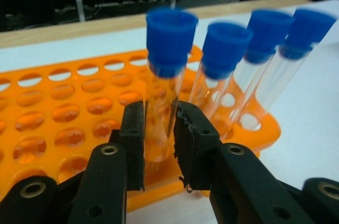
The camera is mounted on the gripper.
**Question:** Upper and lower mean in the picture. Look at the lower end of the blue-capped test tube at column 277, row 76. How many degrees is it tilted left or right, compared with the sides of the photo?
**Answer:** Left by 32 degrees

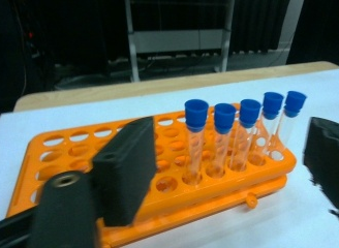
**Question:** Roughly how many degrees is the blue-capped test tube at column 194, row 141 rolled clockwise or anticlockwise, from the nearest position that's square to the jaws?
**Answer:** Clockwise by 5 degrees

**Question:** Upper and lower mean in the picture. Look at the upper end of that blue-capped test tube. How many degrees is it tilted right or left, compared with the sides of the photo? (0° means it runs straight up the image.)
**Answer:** Right by 3 degrees

